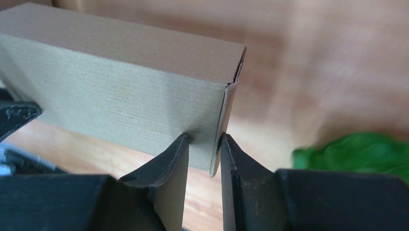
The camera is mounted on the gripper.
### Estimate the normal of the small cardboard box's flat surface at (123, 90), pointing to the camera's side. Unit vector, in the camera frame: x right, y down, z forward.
x=-0.28, y=0.63, z=-0.73

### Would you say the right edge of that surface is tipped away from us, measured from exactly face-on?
no

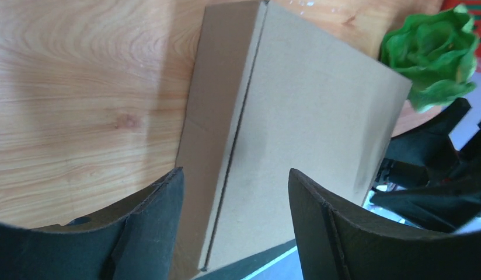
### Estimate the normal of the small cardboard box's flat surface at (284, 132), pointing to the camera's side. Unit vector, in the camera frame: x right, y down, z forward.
x=0.62, y=0.33, z=-0.71

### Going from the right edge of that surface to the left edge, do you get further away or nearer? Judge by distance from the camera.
nearer

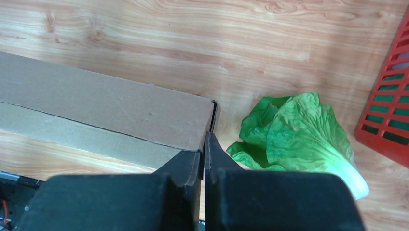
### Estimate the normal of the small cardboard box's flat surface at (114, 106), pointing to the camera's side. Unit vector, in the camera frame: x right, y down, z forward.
x=0.16, y=-0.69, z=-0.70

